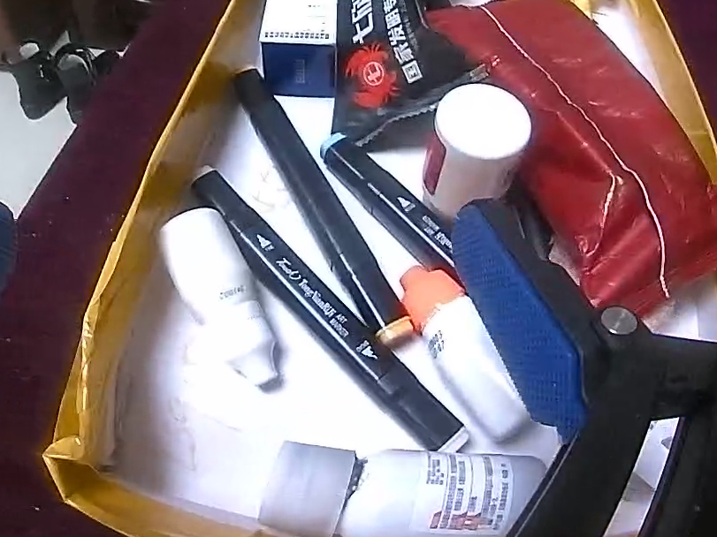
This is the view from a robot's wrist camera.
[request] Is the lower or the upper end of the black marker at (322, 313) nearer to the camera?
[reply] the lower end
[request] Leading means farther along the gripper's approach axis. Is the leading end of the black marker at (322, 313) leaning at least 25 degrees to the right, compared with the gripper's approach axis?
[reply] no
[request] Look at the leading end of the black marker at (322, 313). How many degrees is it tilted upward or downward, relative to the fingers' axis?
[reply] 21 degrees upward
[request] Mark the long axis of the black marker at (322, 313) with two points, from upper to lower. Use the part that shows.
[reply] (201, 175) and (447, 443)
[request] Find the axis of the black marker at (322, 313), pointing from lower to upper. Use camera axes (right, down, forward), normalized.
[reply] (-0.67, -0.69, 0.28)
